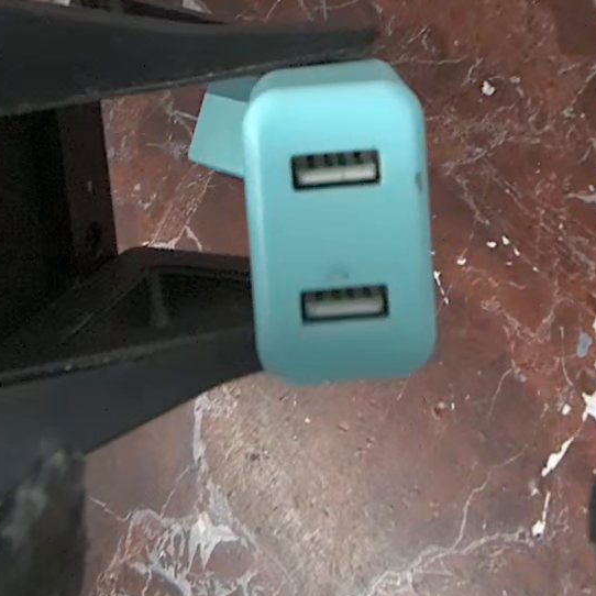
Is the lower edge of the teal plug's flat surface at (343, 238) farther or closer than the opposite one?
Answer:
farther
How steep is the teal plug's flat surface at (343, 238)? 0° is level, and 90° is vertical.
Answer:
37 degrees
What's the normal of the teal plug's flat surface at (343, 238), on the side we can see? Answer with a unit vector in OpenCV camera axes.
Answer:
[-0.03, 0.35, -0.94]
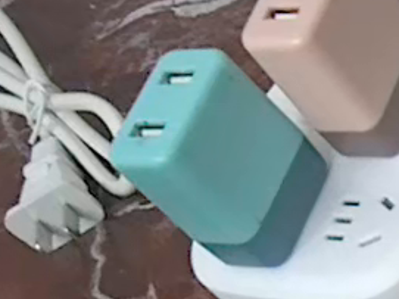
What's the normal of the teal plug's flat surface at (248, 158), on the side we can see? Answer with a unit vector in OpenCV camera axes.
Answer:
[0.62, -0.04, -0.79]
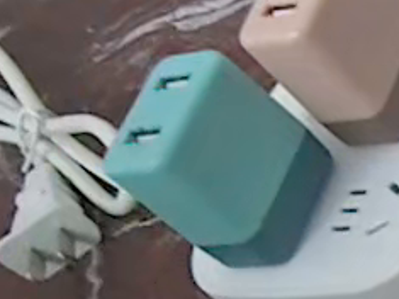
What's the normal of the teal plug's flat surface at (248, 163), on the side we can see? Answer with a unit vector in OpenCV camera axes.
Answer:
[0.60, -0.08, -0.79]
